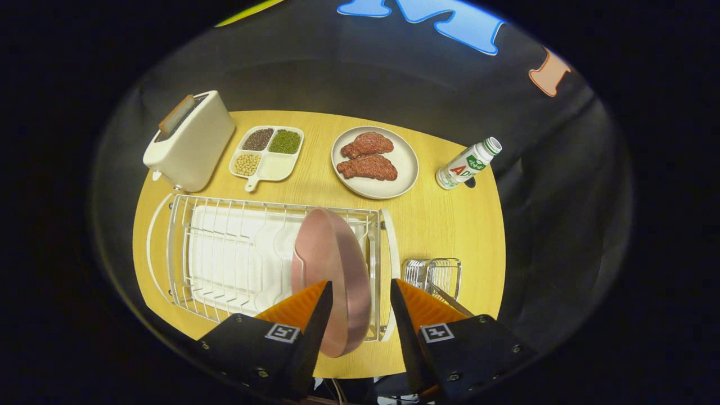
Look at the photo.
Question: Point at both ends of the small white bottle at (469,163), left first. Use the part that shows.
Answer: (439,185) and (498,141)

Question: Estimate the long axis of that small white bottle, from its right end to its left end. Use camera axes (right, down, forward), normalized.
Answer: (-0.26, 0.40, 0.88)

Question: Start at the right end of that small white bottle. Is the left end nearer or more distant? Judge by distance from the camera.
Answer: More distant

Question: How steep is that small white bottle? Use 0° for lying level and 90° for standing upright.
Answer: 86°

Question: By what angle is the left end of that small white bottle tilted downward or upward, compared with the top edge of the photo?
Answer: 37° down

